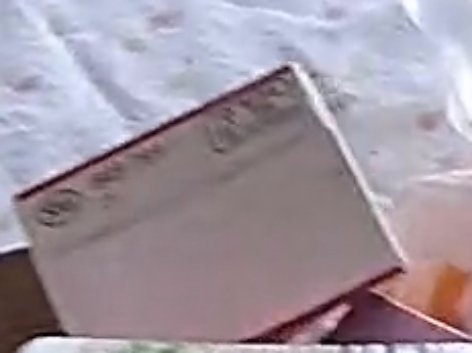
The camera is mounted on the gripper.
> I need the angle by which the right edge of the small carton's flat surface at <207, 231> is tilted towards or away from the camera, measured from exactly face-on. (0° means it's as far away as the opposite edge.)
8° towards
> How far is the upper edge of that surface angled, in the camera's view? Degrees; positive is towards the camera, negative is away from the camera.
-6
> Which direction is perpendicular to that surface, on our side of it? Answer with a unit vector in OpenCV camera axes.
(-0.12, -0.14, -0.98)
